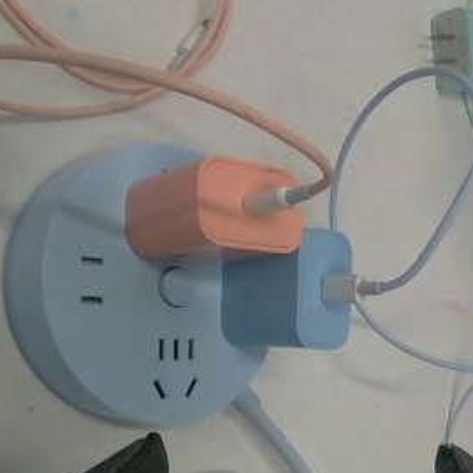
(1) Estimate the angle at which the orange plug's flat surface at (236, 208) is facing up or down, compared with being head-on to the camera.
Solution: 9 degrees up.
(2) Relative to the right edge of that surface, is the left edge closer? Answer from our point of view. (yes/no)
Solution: Yes.
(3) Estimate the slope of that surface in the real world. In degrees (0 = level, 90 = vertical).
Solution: 1 degree.
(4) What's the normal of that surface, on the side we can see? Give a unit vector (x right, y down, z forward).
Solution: [0.63, -0.10, -0.77]
